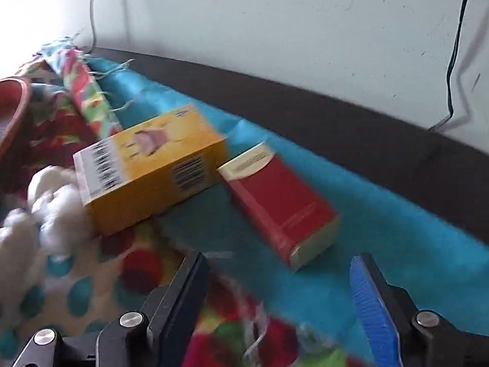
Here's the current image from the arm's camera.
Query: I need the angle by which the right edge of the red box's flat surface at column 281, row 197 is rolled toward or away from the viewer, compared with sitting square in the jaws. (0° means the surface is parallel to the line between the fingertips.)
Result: 7 degrees toward.
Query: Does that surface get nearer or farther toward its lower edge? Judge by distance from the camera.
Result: Nearer.
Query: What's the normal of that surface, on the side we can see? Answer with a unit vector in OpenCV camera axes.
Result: x=-0.21, y=-0.55, z=-0.81
